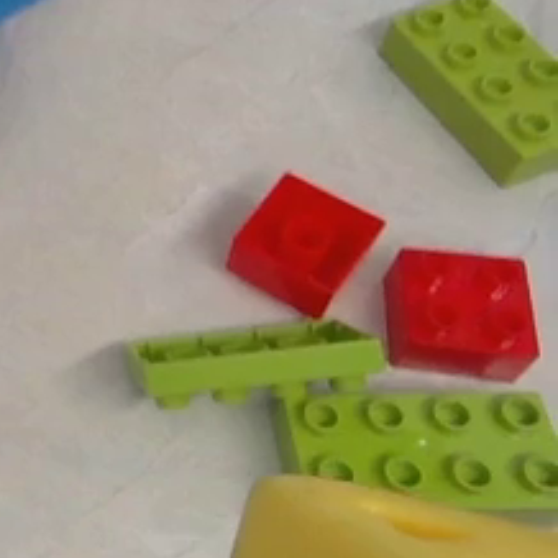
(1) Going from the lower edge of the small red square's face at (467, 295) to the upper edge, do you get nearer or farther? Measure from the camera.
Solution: farther
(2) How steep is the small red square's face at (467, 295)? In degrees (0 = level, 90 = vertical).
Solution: 3 degrees
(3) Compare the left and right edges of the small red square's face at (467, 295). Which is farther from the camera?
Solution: the right edge
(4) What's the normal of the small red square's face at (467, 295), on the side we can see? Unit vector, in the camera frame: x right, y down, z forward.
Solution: x=0.14, y=-0.46, z=-0.88
